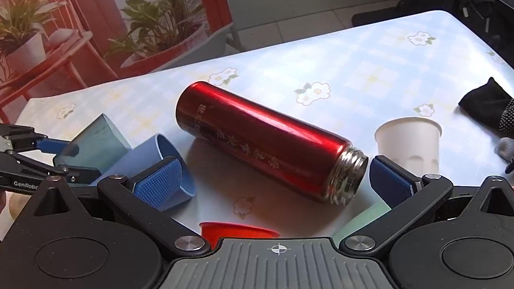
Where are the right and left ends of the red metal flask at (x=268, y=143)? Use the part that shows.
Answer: (x=359, y=186) and (x=180, y=95)
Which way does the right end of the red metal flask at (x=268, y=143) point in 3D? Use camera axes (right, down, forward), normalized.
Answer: [0.78, 0.41, -0.47]
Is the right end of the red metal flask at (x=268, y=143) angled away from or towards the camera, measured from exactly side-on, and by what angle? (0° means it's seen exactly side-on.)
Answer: 30° towards the camera
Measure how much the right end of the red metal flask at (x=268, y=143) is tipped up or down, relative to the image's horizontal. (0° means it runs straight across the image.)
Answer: 27° down
